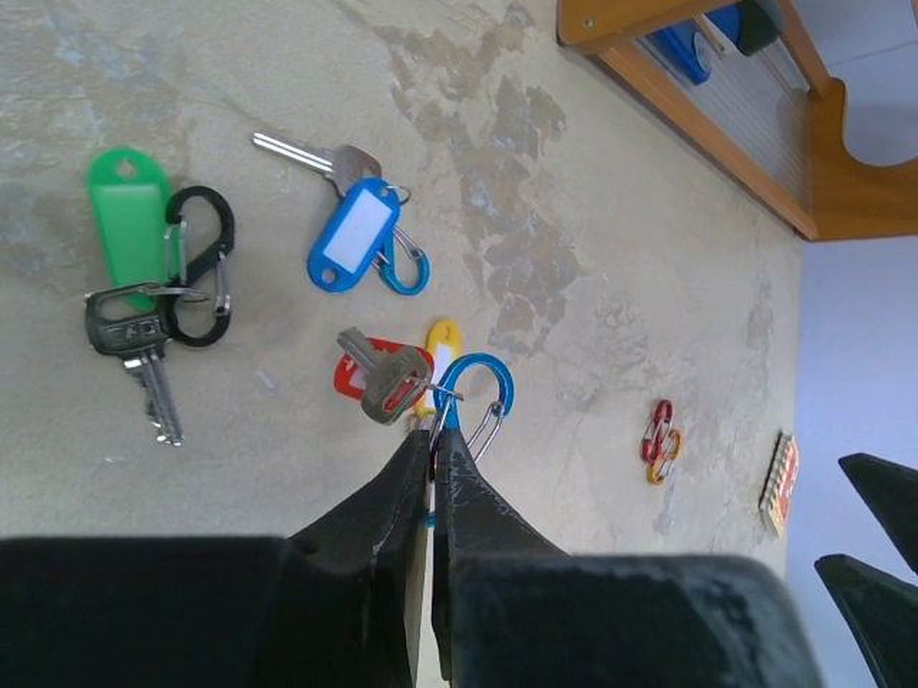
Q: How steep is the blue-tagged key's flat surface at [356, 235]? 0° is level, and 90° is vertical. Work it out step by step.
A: Normal (right, down, forward): (0.52, 0.20, -0.83)
Up: (0.70, 0.05, -0.72)
Result: 15 deg.
